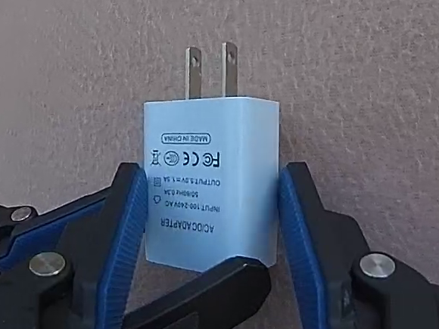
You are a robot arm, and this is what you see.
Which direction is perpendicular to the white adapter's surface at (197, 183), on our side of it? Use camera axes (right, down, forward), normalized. x=-0.48, y=0.12, z=-0.87
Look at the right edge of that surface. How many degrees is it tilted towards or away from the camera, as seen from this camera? 32 deg towards the camera.
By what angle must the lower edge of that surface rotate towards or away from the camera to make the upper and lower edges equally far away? Turn it 10 deg towards the camera.
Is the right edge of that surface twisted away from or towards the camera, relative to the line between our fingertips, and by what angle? 30 deg towards the camera.
